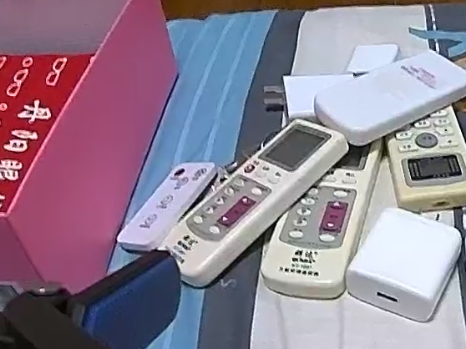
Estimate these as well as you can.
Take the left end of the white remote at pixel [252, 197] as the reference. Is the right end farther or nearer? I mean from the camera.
Farther.

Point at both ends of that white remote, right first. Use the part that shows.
[331, 123] and [174, 272]

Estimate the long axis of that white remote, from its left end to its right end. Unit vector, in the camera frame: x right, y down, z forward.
x=0.70, y=-0.64, z=0.31

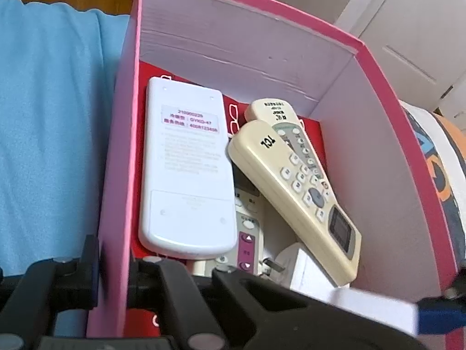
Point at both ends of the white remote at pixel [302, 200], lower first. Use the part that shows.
[358, 275] and [240, 128]

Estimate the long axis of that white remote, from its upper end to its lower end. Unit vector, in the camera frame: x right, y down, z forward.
x=0.67, y=0.74, z=-0.02

